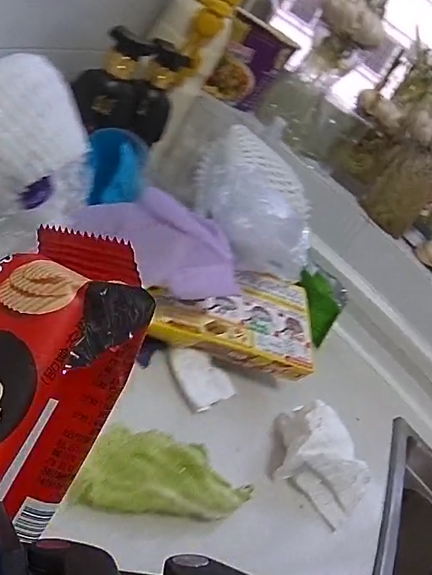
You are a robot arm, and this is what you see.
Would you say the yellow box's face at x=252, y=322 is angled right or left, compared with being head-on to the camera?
Right
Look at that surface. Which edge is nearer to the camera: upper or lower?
The lower edge
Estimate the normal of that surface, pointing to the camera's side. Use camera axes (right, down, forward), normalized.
x=0.56, y=-0.46, z=-0.68
